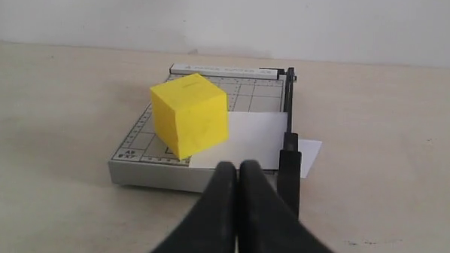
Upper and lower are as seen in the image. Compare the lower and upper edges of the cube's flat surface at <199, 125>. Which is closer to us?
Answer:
The upper edge.
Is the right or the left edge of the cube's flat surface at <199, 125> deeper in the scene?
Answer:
The right edge.
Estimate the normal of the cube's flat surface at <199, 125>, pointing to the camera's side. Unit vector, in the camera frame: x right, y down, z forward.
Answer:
x=0.54, y=0.48, z=-0.69
